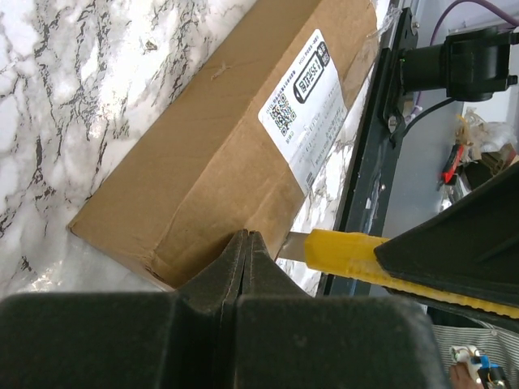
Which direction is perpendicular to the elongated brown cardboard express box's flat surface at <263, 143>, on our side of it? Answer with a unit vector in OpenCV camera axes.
x=0.74, y=0.09, z=-0.67

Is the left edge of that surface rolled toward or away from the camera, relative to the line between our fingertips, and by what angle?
toward the camera by 48 degrees

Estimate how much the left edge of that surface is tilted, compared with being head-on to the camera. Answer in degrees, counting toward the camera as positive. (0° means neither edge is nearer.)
48

